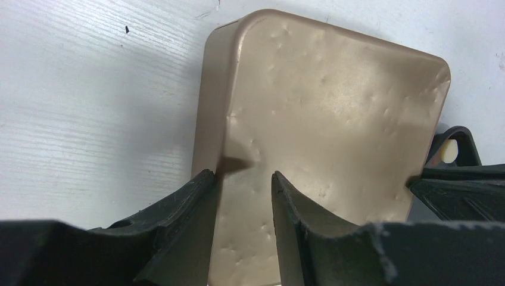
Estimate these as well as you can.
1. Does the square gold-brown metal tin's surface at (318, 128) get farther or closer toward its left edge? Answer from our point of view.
closer
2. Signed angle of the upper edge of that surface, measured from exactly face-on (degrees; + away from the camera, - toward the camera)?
-14
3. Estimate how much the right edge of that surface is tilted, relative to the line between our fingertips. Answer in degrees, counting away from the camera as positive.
23
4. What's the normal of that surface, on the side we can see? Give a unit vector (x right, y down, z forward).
[0.38, 0.24, -0.89]
